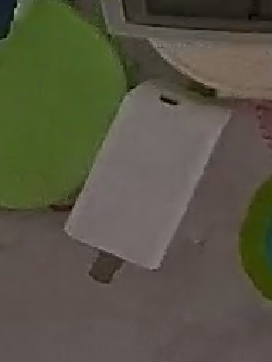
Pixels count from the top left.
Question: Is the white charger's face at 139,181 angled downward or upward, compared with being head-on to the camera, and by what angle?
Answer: Downward by 12 degrees.

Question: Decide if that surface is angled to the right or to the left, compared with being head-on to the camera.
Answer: To the left.

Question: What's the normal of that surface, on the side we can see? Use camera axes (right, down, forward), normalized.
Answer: [-0.21, 0.20, -0.96]

